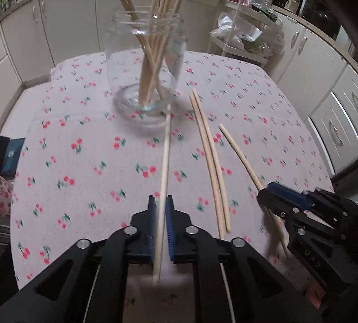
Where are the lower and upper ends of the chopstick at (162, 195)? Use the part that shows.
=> (154, 285) and (169, 103)
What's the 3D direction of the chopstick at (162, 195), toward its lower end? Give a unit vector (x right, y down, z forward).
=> [-0.02, 0.88, -0.48]
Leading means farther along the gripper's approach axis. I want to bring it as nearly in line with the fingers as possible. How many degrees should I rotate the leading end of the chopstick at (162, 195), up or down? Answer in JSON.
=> {"turn": "down", "degrees": 46}
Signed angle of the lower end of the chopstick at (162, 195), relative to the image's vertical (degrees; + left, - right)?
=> 5
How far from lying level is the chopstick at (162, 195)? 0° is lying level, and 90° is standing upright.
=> 1 degree.
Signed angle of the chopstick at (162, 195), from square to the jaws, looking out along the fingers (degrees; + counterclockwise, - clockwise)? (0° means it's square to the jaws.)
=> -7
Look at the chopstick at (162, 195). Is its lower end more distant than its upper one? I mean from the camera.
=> No.
